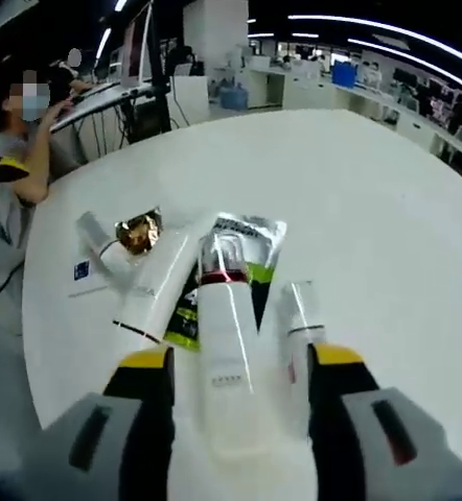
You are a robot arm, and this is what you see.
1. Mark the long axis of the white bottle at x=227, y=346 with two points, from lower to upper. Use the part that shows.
x=237, y=457 and x=220, y=232
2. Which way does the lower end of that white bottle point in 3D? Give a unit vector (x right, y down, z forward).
(0.07, 0.76, -0.64)
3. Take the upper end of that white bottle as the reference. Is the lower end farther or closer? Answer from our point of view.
closer
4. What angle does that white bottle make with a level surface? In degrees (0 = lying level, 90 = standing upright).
0 degrees
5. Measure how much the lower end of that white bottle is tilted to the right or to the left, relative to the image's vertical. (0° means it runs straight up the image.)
to the right by 4 degrees
